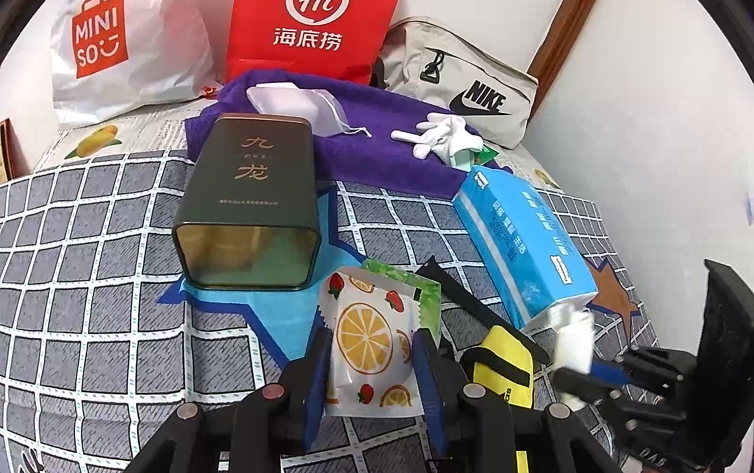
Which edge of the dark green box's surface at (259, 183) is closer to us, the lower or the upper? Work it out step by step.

Normal (right, down, forward): [0.33, -0.64, -0.70]
Result: Lower

